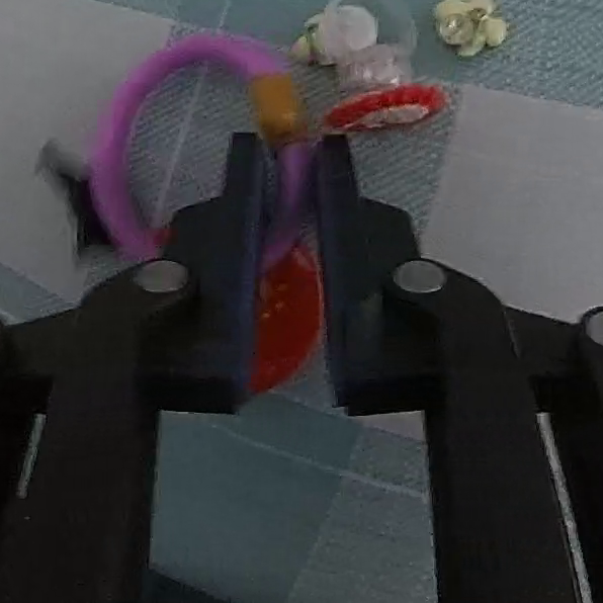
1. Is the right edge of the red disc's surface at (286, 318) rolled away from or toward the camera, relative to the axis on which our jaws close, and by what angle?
toward by 7°
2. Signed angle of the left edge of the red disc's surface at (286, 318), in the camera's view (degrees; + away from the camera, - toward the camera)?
8
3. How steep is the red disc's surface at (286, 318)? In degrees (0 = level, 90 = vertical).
8°
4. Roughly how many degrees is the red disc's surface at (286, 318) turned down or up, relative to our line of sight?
down by 9°
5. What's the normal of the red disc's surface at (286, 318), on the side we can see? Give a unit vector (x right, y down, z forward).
[-0.11, 0.13, -0.99]
